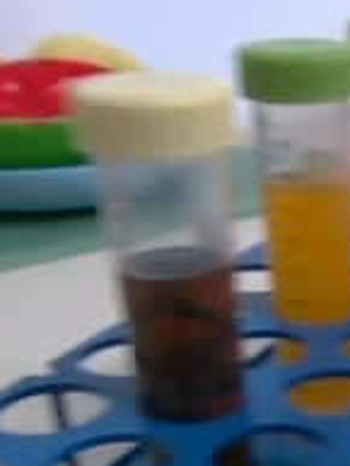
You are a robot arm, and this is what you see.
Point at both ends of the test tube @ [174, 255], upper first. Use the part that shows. [154, 73] and [193, 420]
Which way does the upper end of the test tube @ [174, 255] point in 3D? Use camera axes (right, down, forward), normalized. [-0.07, -0.94, -0.33]
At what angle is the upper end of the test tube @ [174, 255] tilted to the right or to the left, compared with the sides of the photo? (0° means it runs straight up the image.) left by 7°
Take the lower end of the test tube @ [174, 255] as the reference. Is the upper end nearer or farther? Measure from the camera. nearer
